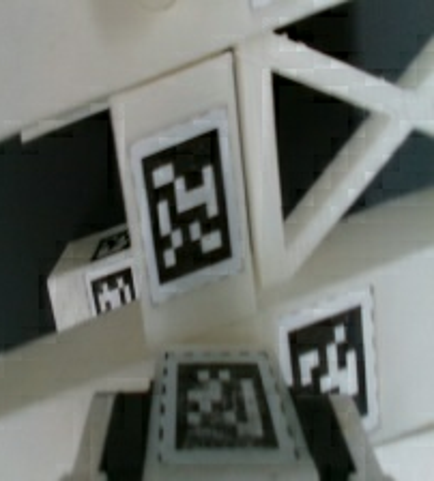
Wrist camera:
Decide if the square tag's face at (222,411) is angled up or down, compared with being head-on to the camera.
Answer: up
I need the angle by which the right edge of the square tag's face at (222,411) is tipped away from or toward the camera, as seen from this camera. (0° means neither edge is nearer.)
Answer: 4 deg away
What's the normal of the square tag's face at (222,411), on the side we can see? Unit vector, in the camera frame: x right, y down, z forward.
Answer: (0.03, -0.96, -0.27)
